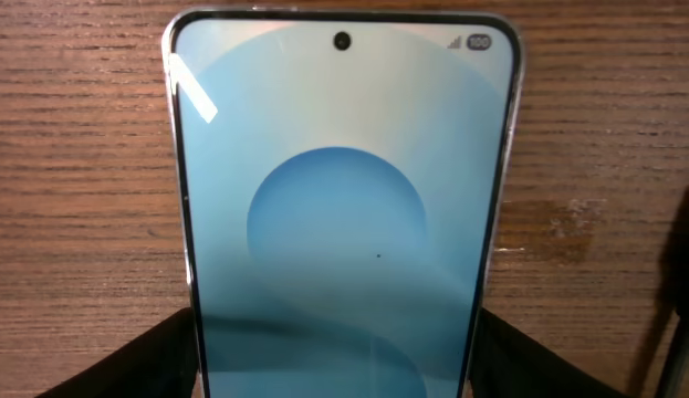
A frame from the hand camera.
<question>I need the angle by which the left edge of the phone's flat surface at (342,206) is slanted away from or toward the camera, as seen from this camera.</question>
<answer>2 deg toward the camera</answer>
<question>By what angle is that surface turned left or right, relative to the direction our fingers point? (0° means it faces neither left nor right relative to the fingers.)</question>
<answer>1 deg right</answer>
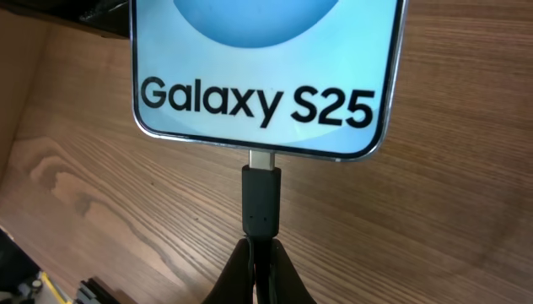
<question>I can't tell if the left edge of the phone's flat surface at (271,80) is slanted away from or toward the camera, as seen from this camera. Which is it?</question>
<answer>away from the camera</answer>
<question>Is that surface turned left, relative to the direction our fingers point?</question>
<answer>yes</answer>
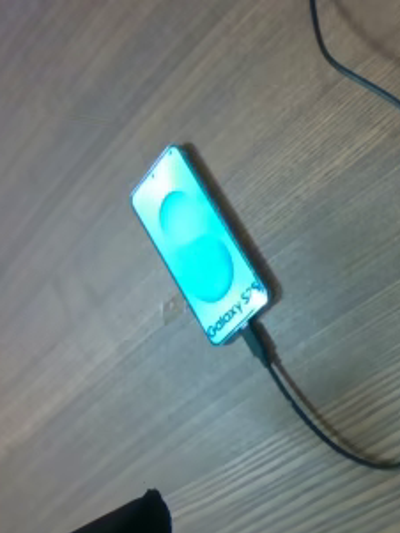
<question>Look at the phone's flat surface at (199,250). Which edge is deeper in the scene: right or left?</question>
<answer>the left edge</answer>
